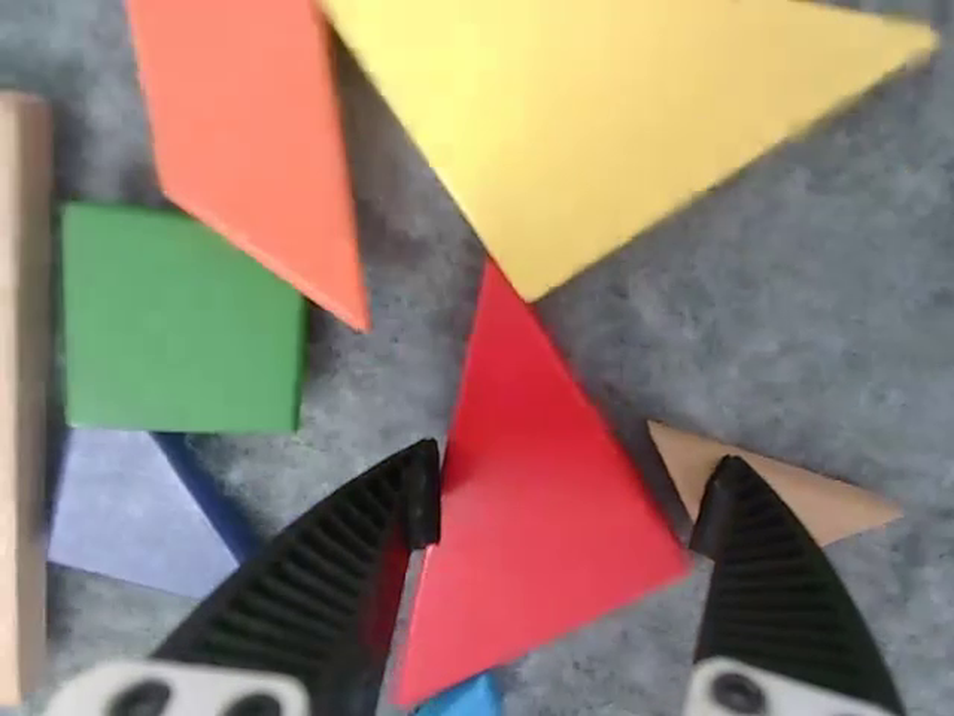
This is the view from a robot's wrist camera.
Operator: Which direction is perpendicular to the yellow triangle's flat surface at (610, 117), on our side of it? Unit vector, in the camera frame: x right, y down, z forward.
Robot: x=-0.08, y=0.37, z=-0.92
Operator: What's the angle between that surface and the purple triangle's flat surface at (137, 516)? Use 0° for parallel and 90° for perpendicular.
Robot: 5°
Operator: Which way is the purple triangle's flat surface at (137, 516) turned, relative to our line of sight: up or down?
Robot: Down
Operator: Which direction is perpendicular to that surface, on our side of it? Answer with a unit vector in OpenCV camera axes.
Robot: x=-0.02, y=0.32, z=-0.95
